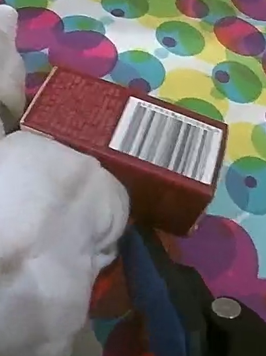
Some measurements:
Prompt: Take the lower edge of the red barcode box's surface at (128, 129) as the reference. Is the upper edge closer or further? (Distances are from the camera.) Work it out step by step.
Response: Normal (right, down, forward): (0.17, -0.47, -0.87)
Result: further

